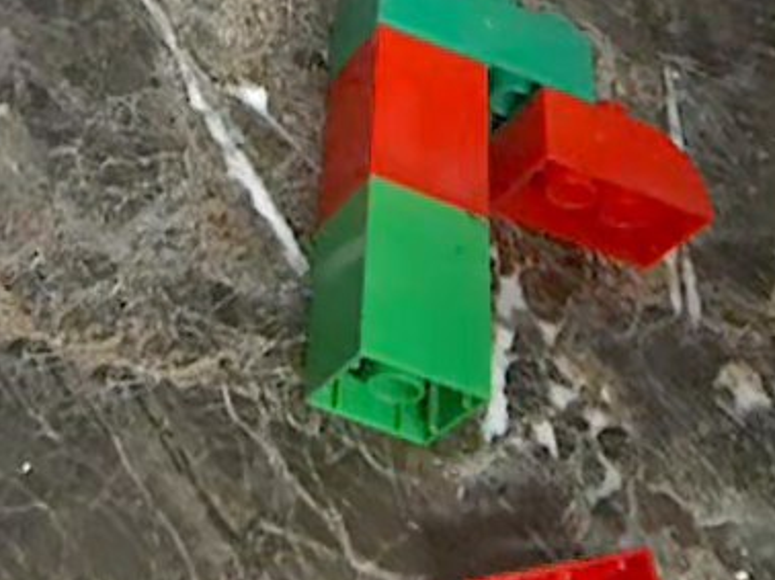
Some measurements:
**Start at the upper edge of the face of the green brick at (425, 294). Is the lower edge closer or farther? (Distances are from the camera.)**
Closer

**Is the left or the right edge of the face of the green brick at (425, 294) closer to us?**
Left

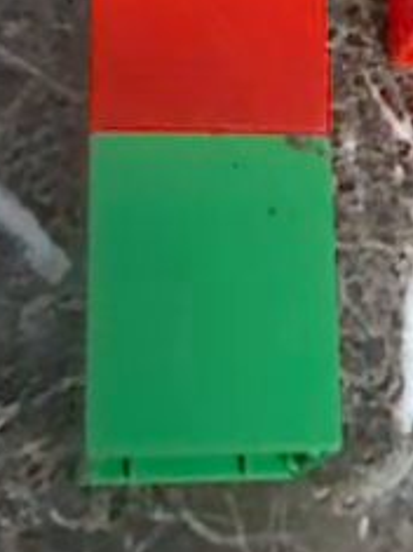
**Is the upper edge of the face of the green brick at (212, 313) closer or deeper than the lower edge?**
Deeper

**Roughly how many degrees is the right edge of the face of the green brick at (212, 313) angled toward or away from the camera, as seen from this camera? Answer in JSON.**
{"direction": "away", "degrees": 7}

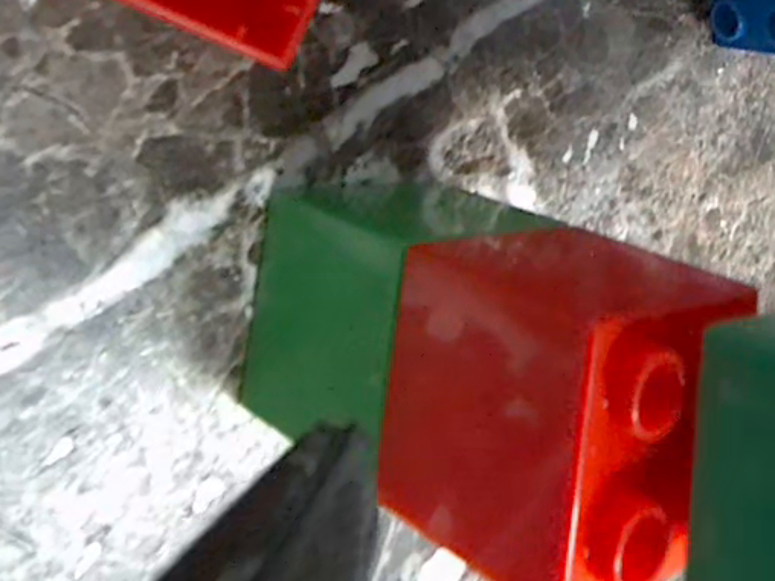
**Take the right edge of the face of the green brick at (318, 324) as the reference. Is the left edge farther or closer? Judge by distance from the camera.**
Farther

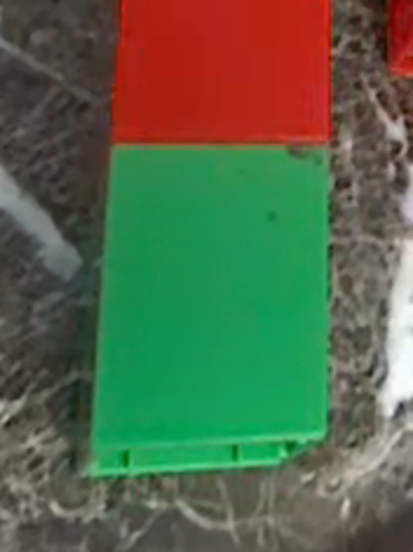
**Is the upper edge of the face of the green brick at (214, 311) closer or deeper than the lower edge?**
Deeper

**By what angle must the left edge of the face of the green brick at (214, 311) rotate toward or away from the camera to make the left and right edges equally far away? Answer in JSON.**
{"turn": "away", "degrees": 7}

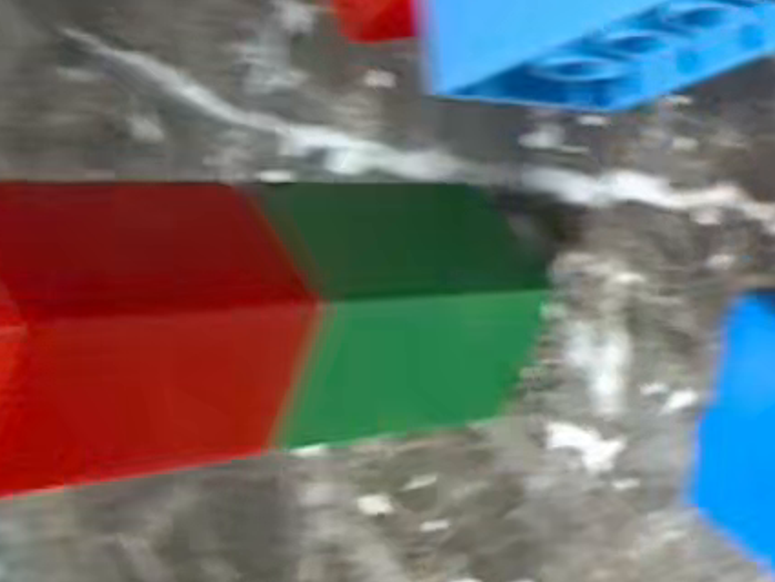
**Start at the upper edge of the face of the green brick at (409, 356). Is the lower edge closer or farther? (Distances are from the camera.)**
Farther

